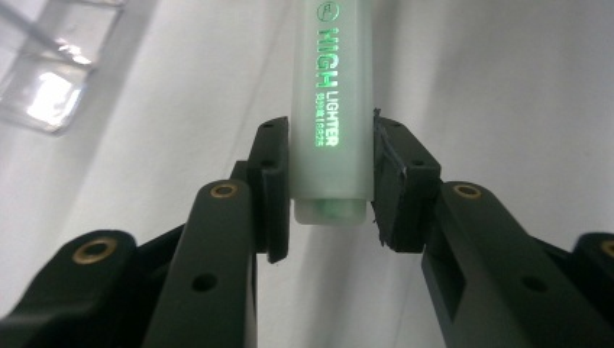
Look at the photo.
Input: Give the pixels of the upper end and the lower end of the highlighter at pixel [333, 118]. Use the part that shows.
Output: [334, 0] and [332, 224]
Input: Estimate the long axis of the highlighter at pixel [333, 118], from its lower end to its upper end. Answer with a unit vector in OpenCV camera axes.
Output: x=0.02, y=-0.98, z=0.18
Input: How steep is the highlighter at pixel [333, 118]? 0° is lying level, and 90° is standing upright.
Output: 4°
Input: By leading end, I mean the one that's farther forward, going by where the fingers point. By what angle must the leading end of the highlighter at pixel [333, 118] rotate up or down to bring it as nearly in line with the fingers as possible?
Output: turn it down by 62°
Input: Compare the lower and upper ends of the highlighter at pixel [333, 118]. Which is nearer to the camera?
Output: lower
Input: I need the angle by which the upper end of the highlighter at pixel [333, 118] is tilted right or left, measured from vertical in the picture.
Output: 0°
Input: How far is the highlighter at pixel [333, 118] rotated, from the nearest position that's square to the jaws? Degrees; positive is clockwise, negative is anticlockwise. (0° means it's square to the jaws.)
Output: 1
